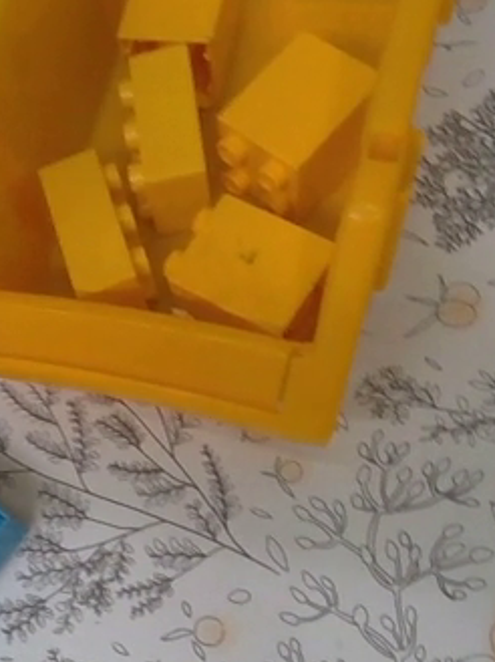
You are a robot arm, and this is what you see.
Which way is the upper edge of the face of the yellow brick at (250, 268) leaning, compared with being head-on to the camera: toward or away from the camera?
Away

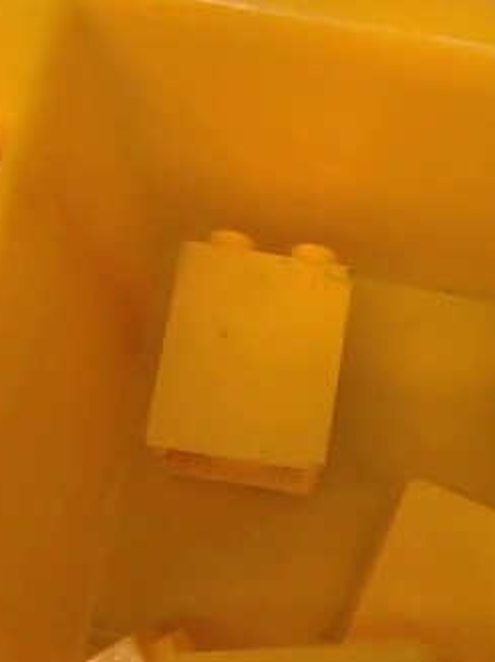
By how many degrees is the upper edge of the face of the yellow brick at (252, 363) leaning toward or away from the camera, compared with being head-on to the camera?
Away by 17 degrees

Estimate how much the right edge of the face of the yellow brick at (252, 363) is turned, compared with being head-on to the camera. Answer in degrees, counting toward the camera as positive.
0

